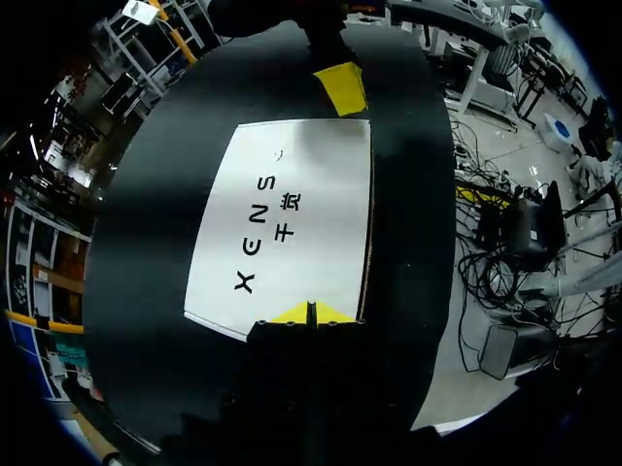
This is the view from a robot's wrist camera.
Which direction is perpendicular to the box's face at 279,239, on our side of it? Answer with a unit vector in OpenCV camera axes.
x=-0.16, y=-0.29, z=-0.94

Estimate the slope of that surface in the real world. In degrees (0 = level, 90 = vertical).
2 degrees

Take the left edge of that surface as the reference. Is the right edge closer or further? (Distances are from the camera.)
Closer

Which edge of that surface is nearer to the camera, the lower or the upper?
Lower

